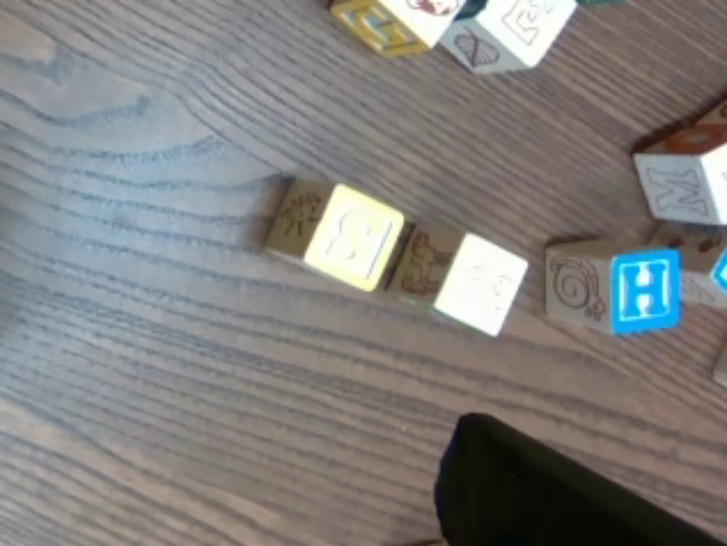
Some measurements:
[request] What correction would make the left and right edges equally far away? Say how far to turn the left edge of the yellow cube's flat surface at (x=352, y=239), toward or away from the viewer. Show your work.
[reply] Normal (right, down, forward): [0.54, 0.18, -0.82]
Result: Turn it 32 deg away from the viewer
